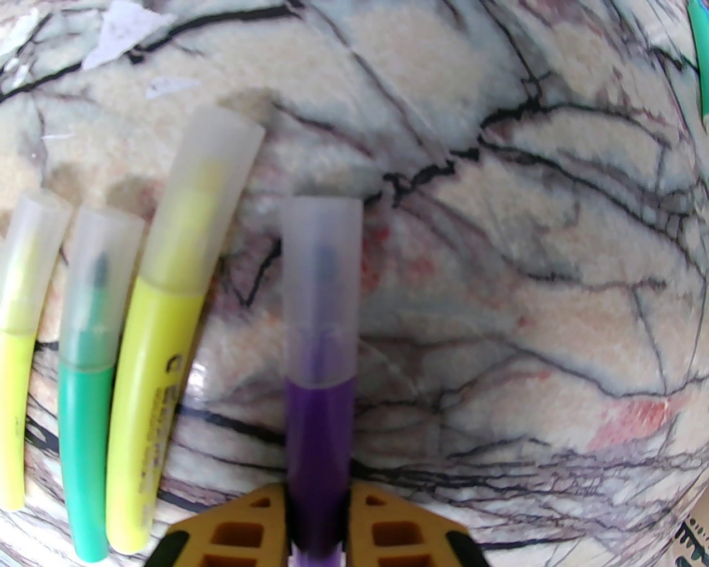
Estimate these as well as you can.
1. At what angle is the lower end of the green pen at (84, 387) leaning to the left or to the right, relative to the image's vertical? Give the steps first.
Ends: lower (93, 562); upper (115, 209)
Result: 4 degrees left
